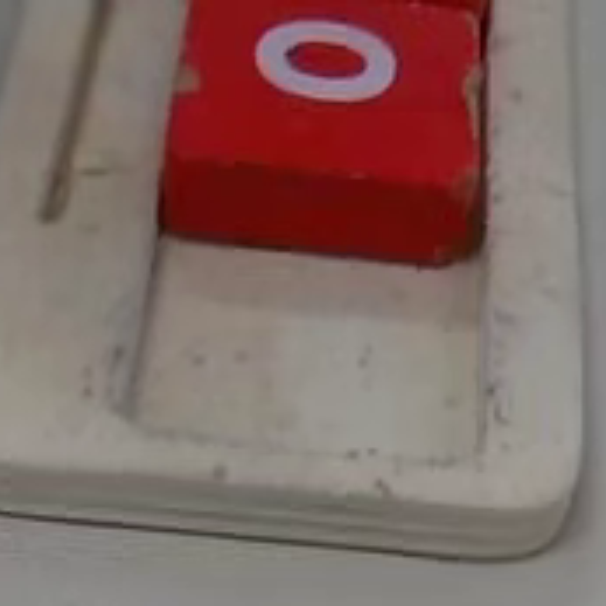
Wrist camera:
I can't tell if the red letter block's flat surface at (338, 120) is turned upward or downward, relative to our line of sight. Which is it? Up
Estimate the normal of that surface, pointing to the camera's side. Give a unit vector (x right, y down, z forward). (0.10, -0.75, -0.65)
